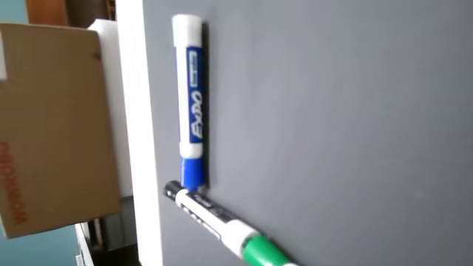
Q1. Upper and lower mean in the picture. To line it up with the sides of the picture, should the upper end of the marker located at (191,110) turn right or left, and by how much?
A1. Turn it right by 2 deg

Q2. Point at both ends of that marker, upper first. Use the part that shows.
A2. (188,14) and (193,190)

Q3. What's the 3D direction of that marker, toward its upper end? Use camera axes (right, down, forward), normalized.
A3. (0.03, -0.99, -0.14)

